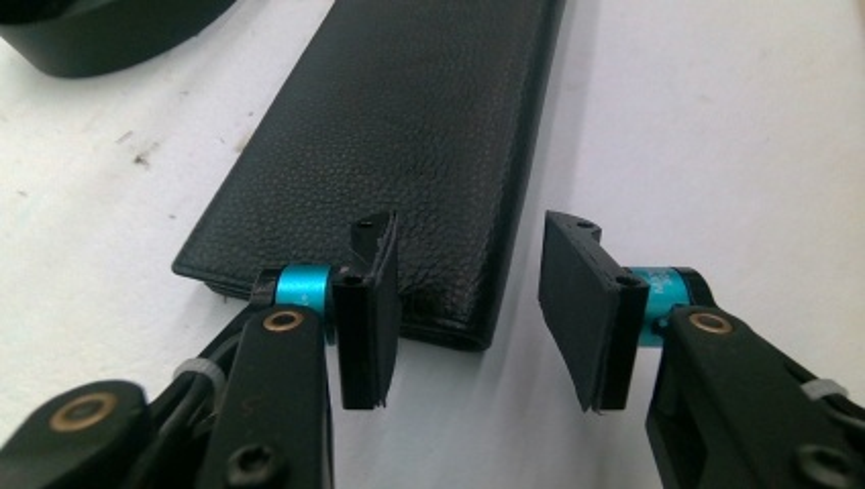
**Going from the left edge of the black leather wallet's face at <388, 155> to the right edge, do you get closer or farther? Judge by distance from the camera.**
closer

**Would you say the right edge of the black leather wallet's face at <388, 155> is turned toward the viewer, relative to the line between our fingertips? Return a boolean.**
true

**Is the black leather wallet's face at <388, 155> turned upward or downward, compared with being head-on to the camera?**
upward

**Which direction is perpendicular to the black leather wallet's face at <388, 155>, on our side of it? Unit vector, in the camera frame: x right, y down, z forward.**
x=-0.20, y=-0.50, z=-0.85

